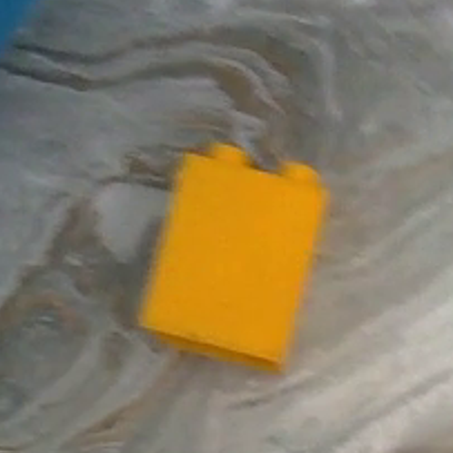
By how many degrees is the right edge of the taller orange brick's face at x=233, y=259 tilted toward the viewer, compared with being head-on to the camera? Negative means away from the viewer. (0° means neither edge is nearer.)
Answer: 5
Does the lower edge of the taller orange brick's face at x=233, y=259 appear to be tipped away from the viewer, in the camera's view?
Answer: nope
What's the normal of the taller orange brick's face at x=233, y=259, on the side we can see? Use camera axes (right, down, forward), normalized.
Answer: (-0.10, -0.25, -0.96)
